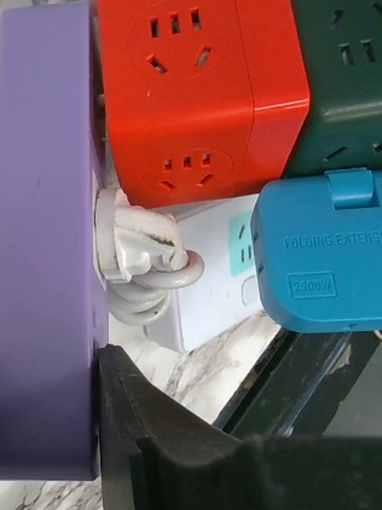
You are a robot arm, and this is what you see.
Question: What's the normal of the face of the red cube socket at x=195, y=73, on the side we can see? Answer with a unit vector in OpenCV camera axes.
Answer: (0.14, -0.29, -0.95)

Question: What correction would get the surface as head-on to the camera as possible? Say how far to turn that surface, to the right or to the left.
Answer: turn it left by 9°

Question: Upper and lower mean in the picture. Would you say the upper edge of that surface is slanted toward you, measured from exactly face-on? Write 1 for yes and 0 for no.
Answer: 0

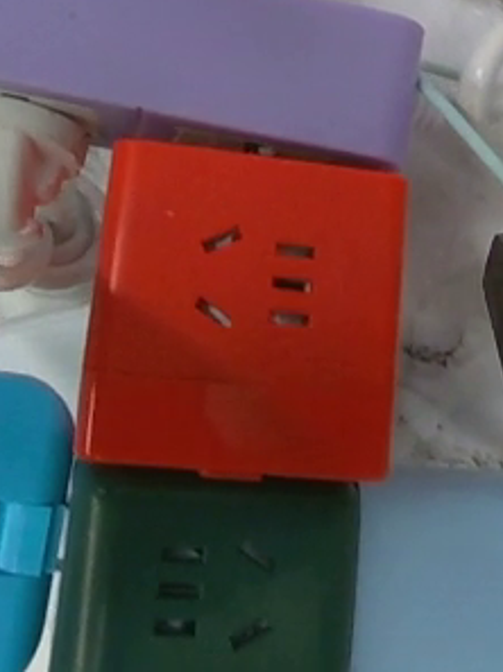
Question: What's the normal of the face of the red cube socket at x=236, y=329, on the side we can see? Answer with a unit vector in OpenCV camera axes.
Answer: (0.13, 0.04, -0.99)

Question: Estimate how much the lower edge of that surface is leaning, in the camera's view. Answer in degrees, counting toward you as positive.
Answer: -2

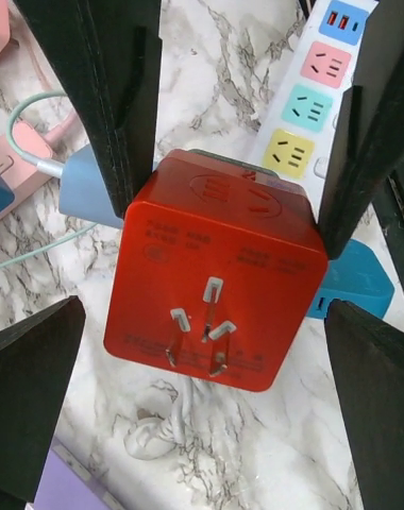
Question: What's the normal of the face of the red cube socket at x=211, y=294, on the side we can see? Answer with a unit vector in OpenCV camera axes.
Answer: (-0.11, 0.45, -0.89)

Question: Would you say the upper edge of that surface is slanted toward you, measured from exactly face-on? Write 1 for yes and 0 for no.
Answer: 1

